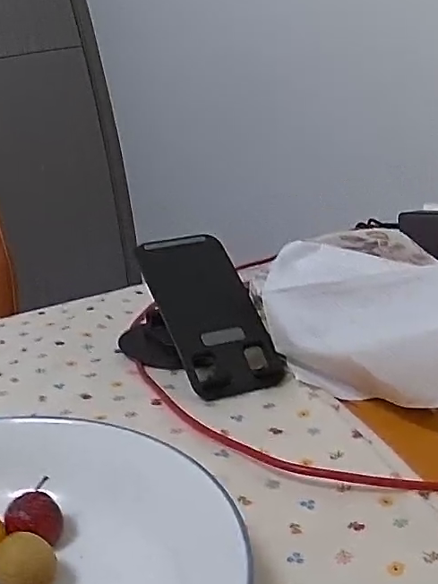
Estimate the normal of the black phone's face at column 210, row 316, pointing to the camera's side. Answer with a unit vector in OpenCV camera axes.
x=0.25, y=-0.57, z=-0.78
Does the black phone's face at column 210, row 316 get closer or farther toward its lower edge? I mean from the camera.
Closer
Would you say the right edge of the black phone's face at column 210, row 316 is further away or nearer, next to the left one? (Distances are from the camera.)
Further away
